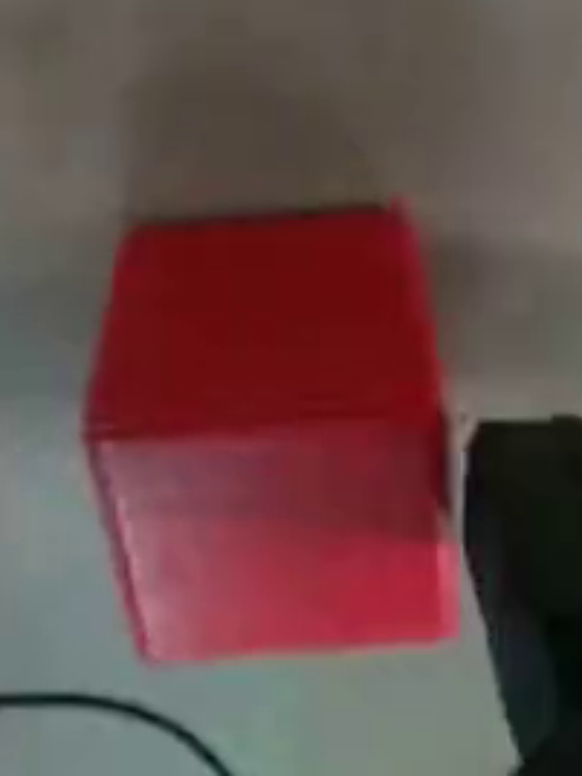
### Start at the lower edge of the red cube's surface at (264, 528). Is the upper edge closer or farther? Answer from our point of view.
closer

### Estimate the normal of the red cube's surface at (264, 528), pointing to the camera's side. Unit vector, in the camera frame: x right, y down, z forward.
x=0.04, y=0.66, z=-0.75

